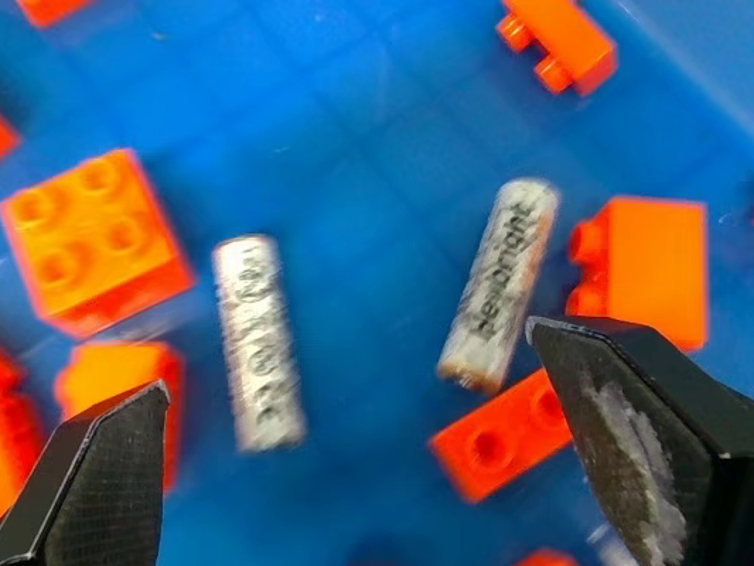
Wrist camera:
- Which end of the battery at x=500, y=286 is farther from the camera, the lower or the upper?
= upper
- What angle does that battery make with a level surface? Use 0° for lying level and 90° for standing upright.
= 1°
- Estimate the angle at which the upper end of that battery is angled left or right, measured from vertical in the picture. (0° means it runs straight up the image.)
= 17° right
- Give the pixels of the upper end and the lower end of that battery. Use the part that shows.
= x=532, y=178 and x=469, y=388
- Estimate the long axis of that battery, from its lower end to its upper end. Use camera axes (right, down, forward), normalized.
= (0.31, -0.88, 0.36)
